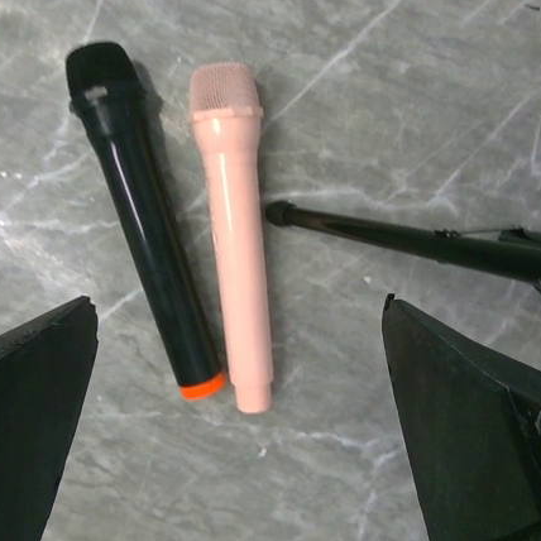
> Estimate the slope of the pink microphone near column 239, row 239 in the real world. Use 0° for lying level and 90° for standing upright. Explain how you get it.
Ends: upper column 219, row 63; lower column 258, row 412
Axis, lower to upper (right, down, forward): [-0.10, -0.96, -0.25]
Up: [0.01, 0.16, -0.99]
Result: 5°
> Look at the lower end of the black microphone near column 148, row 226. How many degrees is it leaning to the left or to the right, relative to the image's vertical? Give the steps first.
Ends: lower column 205, row 396; upper column 89, row 44
Result: 18° right
